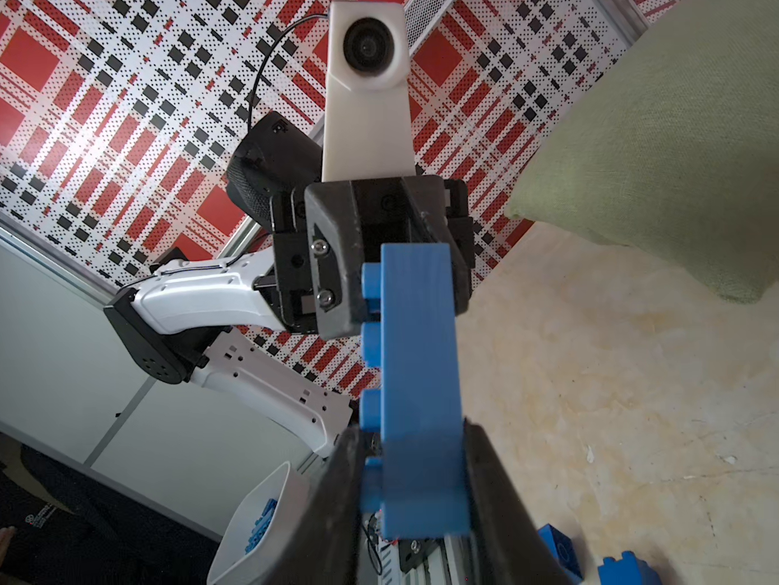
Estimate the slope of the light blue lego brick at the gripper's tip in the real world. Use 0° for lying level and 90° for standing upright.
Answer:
28 degrees
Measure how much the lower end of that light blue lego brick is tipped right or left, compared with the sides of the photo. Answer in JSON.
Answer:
{"direction": "right", "degrees": 2}
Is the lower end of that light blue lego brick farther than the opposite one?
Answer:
No
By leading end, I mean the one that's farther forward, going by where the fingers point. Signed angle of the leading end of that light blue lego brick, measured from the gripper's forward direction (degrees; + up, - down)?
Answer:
37
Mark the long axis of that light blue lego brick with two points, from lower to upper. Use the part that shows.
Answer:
(426, 537) and (416, 243)
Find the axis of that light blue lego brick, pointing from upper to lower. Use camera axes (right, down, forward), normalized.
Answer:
(0.00, 0.94, -0.33)
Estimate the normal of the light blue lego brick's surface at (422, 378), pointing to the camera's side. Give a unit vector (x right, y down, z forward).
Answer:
(0.01, -0.33, -0.94)
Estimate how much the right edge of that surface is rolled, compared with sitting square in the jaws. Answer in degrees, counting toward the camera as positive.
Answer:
-3
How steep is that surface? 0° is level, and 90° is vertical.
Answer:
62 degrees
